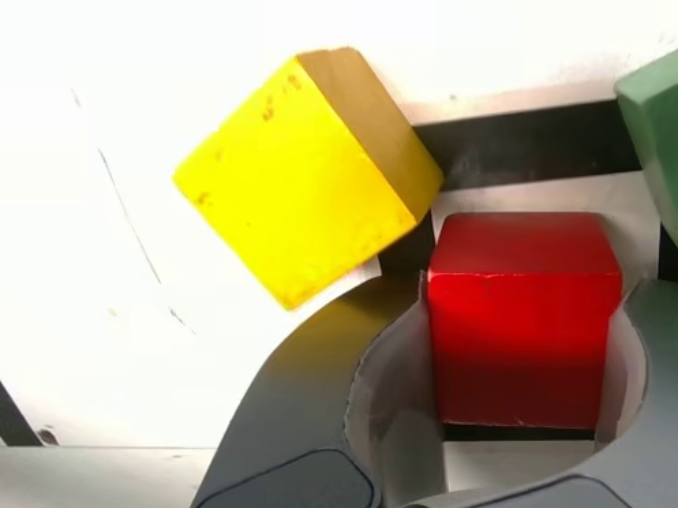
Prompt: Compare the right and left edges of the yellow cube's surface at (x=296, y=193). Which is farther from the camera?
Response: left

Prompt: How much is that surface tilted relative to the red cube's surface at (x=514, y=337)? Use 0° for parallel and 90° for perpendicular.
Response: 3°

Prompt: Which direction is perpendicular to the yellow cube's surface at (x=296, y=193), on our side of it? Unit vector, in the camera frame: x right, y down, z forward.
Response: x=-0.33, y=0.34, z=-0.88

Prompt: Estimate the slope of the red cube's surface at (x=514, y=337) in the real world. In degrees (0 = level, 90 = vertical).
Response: 4°

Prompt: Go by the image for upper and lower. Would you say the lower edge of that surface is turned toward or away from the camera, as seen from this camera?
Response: away

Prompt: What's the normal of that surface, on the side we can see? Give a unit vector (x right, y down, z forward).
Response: x=-0.31, y=0.31, z=-0.90

